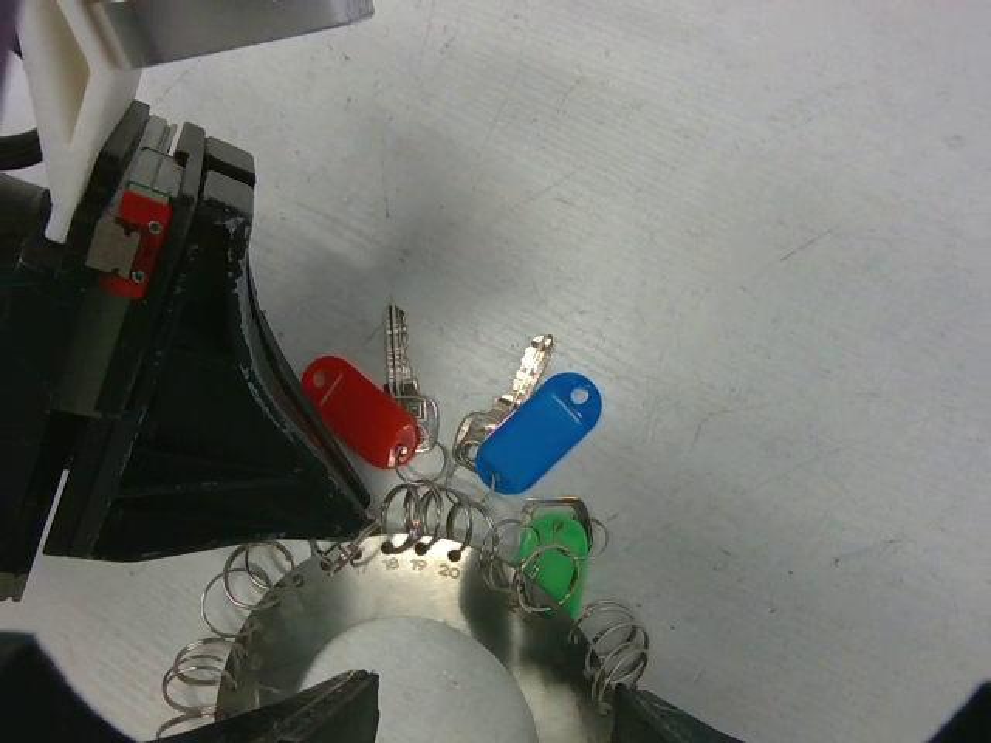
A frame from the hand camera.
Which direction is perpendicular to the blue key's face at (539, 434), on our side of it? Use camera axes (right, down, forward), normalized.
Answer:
x=-0.06, y=-0.01, z=-1.00
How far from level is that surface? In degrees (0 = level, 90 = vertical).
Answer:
6°
